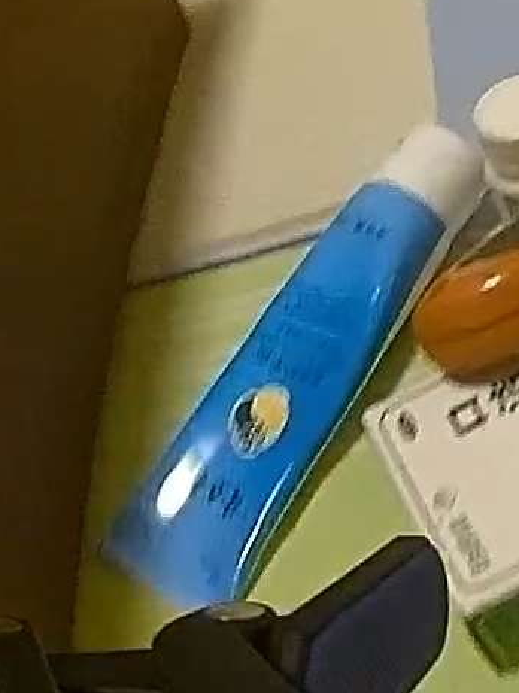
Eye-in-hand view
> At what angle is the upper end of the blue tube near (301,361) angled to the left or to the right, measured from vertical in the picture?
33 deg right
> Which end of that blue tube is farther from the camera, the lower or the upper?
upper
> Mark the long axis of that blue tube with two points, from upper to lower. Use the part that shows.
(457,133) and (158,595)
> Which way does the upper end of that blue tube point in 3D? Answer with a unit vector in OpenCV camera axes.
[0.56, -0.82, 0.13]
